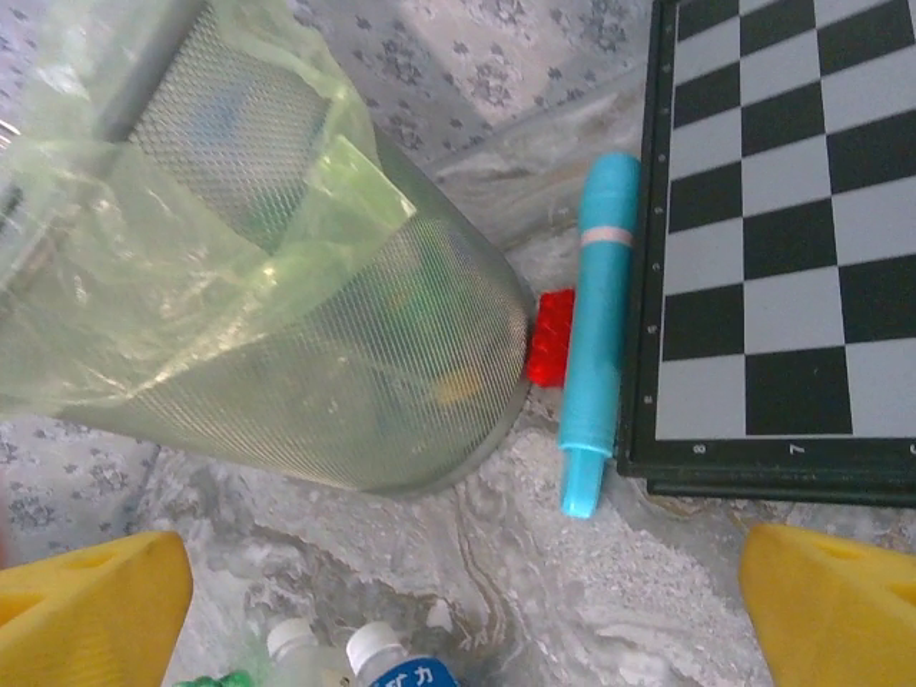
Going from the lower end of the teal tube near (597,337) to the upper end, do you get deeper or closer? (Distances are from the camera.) deeper
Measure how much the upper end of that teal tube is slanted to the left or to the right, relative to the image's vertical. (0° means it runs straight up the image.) 6° right
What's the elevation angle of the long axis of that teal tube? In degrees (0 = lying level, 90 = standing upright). 5°
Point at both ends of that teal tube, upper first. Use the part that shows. (614,153) and (578,517)
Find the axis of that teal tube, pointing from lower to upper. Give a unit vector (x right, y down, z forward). x=0.17, y=-0.94, z=0.31
